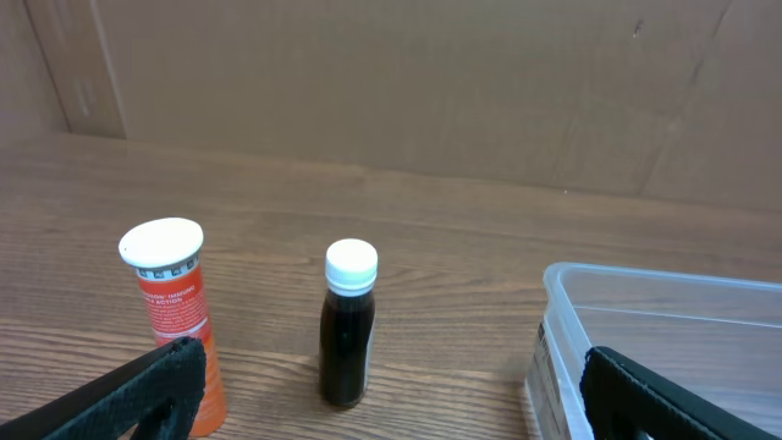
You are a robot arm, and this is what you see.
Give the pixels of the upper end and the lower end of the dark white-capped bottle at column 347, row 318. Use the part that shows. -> column 352, row 238 and column 343, row 406
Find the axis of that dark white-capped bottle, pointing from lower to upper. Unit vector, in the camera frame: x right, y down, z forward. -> x=0.09, y=-0.92, z=-0.37
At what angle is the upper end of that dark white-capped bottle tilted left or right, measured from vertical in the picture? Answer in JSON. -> {"direction": "right", "degrees": 3}
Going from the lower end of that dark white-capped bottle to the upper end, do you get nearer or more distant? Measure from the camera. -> Nearer
